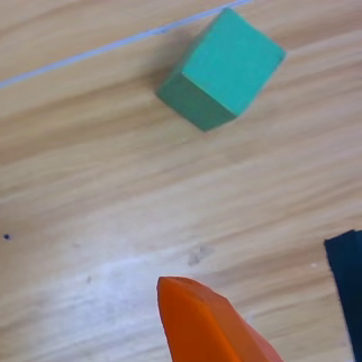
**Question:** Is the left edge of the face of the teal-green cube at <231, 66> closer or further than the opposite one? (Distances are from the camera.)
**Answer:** Closer.

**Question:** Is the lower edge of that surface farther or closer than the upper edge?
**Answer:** Closer.

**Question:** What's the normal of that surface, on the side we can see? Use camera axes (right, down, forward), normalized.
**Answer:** x=0.33, y=-0.07, z=-0.94

